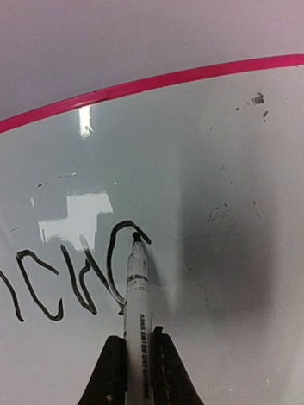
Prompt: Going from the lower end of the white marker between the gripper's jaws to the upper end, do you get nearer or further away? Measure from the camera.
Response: Further away

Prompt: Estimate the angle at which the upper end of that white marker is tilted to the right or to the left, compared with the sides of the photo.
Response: To the left by 1°

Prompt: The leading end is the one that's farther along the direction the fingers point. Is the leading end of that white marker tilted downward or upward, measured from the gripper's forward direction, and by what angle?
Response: Downward by 3°

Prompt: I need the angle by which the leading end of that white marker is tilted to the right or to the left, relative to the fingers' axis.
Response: 0°

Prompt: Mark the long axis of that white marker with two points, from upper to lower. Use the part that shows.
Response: <136, 233> and <138, 404>

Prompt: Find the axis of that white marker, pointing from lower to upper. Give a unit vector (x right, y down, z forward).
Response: [-0.05, -0.40, 0.92]

